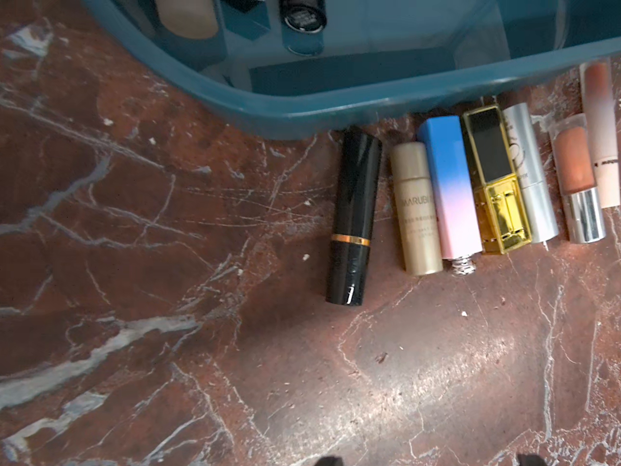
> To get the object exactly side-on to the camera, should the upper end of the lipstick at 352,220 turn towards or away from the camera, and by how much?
turn it towards the camera by 11°
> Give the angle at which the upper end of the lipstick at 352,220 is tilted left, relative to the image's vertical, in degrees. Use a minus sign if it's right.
-6
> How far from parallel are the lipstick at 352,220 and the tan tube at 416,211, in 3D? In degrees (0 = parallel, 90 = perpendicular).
17°
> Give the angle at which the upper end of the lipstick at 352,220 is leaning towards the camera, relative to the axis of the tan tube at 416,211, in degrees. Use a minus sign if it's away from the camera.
-5
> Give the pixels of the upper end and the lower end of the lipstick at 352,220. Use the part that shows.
363,129 and 343,304
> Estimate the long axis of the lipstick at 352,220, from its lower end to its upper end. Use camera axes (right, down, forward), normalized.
(0.14, -0.98, 0.12)
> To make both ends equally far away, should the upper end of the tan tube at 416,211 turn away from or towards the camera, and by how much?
turn it towards the camera by 5°
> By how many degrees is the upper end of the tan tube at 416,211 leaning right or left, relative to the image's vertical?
left by 8°
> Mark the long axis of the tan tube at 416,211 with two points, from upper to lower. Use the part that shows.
407,143 and 425,274
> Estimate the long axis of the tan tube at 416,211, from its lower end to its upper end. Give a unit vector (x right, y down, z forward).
(-0.16, -0.99, 0.07)
